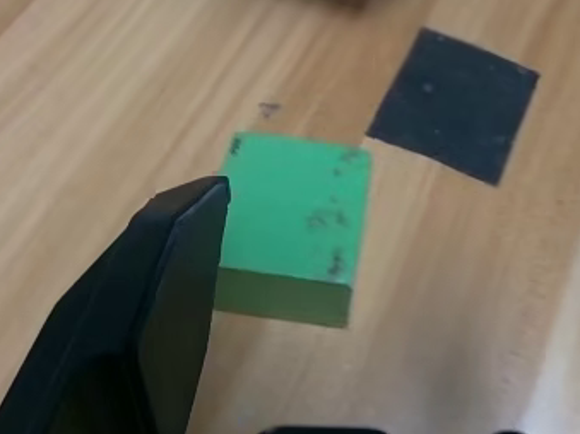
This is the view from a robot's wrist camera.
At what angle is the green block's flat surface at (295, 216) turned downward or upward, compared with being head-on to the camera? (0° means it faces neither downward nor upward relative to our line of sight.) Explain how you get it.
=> Normal (right, down, forward): x=-0.04, y=-0.42, z=-0.91
Result: 25 deg up
